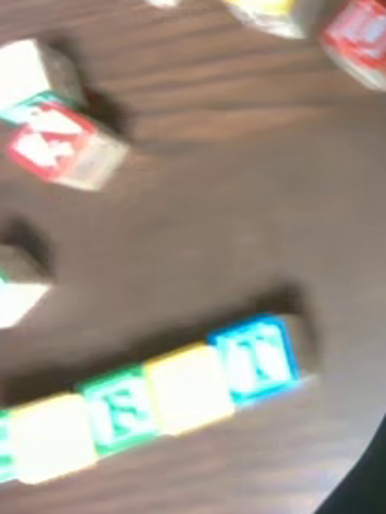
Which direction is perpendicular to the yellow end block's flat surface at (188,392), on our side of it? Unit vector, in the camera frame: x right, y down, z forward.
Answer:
x=-0.44, y=-0.09, z=-0.89
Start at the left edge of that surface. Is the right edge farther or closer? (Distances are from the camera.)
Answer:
Closer
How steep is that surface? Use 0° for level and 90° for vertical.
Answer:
0°
